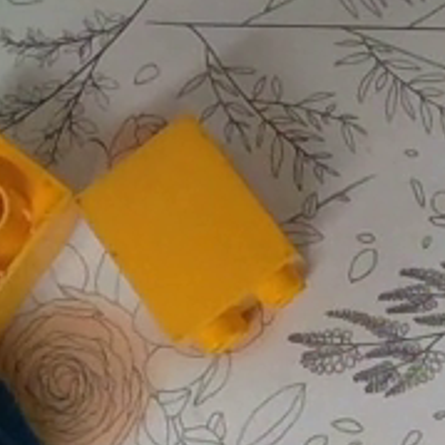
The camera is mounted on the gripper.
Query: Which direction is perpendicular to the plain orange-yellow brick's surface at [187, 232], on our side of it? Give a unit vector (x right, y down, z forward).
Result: (-0.16, -0.11, -0.98)
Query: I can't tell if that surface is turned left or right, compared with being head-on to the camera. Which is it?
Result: Left
